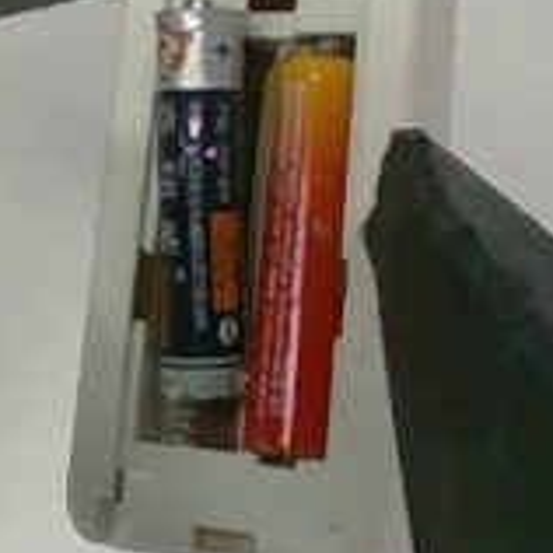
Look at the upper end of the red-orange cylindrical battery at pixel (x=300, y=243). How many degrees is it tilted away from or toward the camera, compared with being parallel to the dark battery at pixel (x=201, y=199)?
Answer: away by 1°
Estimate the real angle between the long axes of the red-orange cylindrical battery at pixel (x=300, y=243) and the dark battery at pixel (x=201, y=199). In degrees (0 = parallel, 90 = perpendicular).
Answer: 4°
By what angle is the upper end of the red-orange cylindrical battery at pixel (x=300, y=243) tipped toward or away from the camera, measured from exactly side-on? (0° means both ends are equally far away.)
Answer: away by 4°
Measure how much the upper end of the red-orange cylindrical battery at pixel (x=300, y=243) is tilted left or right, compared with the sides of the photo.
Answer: right by 3°
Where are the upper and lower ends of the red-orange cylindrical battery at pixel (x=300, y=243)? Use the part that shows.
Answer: (x=311, y=37) and (x=288, y=458)
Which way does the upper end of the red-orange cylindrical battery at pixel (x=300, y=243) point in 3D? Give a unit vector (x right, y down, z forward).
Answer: x=0.06, y=-1.00, z=0.05
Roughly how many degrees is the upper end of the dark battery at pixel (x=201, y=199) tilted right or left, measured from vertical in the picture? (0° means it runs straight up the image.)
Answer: 0°
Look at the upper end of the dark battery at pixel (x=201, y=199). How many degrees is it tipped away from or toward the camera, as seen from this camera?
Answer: away by 4°
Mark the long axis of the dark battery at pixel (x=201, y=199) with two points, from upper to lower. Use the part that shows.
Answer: (x=200, y=4) and (x=202, y=400)
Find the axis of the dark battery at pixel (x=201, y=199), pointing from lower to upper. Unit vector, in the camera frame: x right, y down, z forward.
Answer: x=-0.01, y=-1.00, z=0.03
